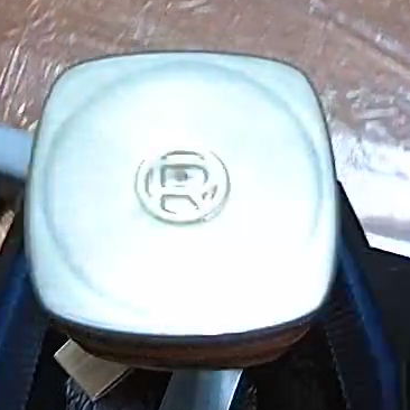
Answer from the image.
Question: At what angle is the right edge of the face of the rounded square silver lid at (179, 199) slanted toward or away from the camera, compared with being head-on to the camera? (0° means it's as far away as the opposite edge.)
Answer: 2° toward

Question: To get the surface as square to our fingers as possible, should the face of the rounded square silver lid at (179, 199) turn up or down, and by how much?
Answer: Turn it 45° down

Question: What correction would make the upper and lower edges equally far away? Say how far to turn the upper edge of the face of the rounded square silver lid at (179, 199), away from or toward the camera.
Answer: Turn it 17° toward the camera

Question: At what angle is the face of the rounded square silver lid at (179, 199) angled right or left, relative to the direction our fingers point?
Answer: 2° left

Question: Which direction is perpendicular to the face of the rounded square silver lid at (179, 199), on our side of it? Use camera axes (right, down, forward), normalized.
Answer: [0.00, -0.28, -0.96]

